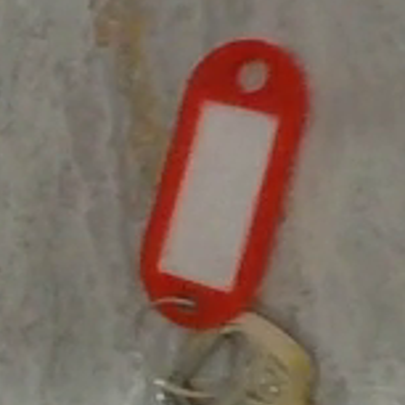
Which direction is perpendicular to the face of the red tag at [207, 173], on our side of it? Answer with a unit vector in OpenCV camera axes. (-0.36, -0.09, -0.93)
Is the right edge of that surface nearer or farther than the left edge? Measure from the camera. Nearer
